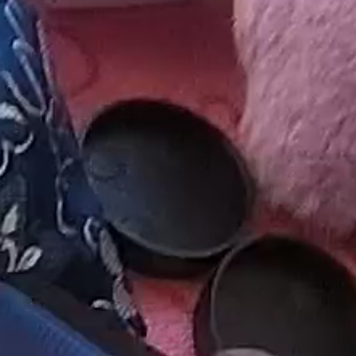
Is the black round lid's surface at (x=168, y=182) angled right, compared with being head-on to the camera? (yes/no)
yes
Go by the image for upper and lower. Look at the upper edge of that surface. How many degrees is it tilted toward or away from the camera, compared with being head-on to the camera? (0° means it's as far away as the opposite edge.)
39° away from the camera
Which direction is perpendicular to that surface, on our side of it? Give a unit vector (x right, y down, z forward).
x=0.37, y=-0.58, z=-0.72
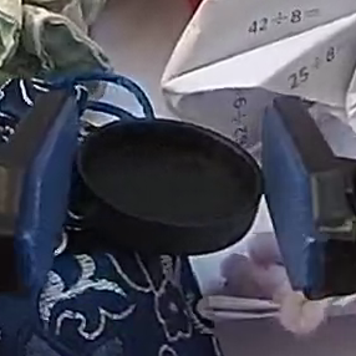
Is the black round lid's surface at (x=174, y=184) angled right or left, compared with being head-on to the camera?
right
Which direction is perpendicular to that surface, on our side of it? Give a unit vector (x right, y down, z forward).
x=0.16, y=-0.71, z=-0.69
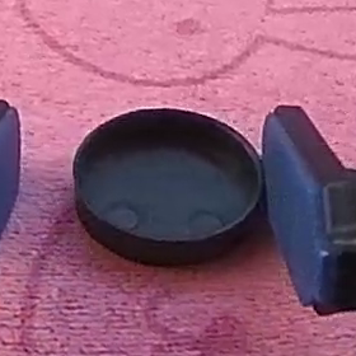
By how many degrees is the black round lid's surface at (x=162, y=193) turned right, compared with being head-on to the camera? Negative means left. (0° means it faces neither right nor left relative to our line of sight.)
1
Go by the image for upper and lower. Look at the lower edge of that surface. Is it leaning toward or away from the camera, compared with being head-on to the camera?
toward the camera
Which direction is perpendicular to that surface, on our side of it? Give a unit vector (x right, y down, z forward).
x=0.02, y=-0.63, z=-0.77
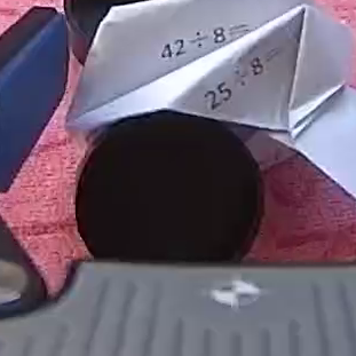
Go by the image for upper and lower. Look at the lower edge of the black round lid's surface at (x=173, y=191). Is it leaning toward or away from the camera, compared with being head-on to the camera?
away from the camera
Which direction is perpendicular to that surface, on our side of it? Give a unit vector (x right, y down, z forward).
x=-0.04, y=0.18, z=-0.98
